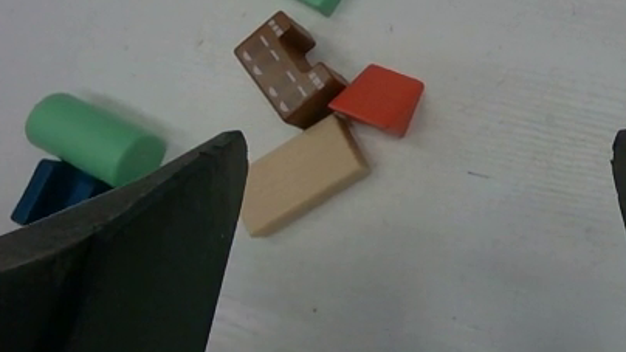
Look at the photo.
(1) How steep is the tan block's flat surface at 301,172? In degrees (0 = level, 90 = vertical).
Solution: 4 degrees
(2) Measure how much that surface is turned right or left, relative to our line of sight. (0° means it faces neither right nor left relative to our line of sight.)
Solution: left by 26 degrees
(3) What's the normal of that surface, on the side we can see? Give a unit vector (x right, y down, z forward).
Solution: [-0.43, -0.07, -0.90]
